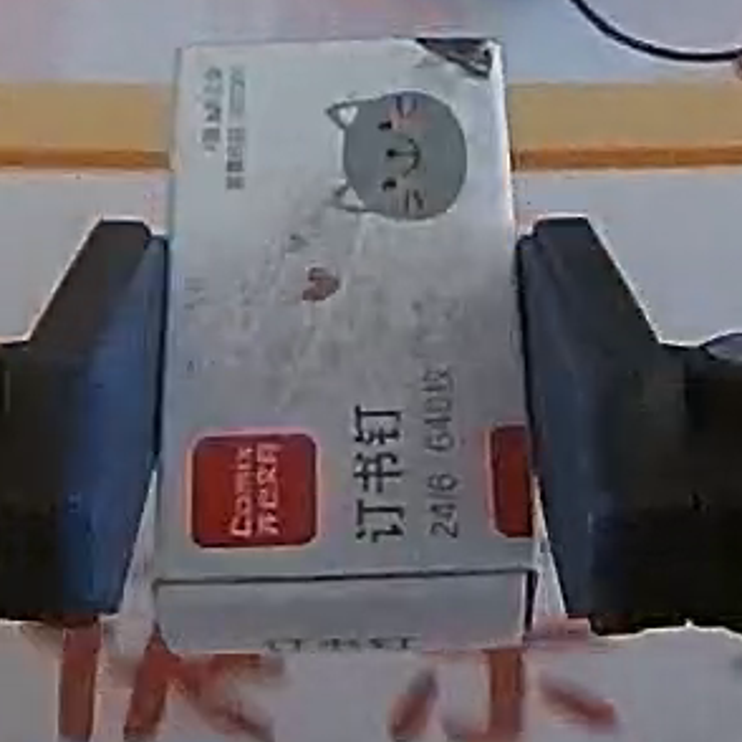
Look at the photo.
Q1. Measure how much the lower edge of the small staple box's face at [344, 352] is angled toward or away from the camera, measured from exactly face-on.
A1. 26 deg toward the camera

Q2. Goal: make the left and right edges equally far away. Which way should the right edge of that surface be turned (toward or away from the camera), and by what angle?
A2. turn it 2 deg away from the camera

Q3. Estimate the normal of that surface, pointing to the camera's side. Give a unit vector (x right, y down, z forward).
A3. [-0.02, -0.43, -0.90]

